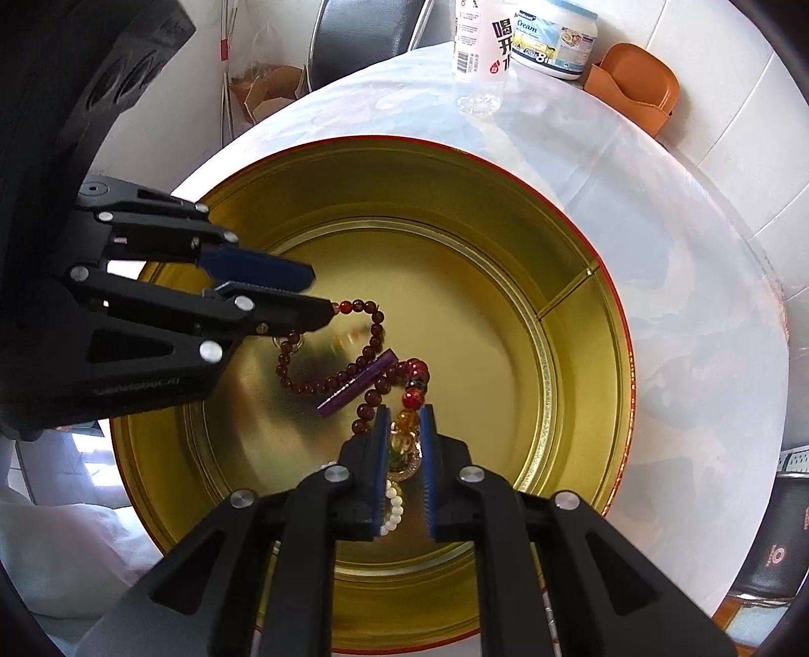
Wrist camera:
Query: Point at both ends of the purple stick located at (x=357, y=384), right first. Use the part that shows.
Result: (x=395, y=354) and (x=320, y=415)
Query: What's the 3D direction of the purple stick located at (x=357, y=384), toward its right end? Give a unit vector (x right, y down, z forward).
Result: (0.77, -0.62, 0.14)
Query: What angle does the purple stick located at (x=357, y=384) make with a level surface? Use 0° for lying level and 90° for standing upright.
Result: 5 deg
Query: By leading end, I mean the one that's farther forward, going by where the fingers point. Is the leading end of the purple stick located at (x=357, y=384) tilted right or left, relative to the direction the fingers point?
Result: Right
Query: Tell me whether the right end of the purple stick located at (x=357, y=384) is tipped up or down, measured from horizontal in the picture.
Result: Up
